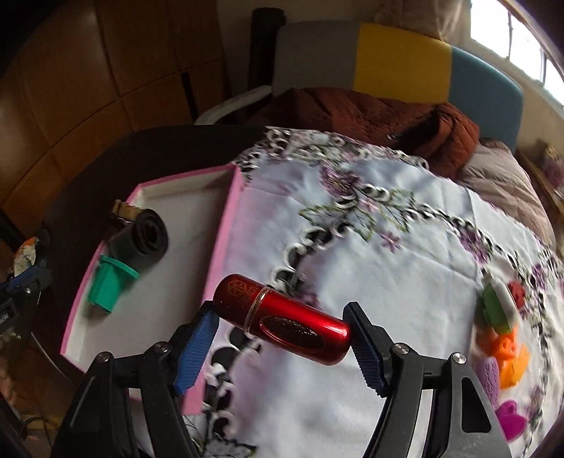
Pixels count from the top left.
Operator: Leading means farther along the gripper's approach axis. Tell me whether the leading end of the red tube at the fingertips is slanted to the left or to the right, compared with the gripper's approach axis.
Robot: left
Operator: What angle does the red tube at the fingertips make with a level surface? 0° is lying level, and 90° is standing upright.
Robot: 6°
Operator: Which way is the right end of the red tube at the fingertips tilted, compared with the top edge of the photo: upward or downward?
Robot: down
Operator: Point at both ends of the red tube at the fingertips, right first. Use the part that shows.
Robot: x=348, y=349 and x=216, y=287
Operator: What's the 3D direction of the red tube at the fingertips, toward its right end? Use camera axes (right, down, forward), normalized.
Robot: x=0.90, y=0.36, z=-0.25
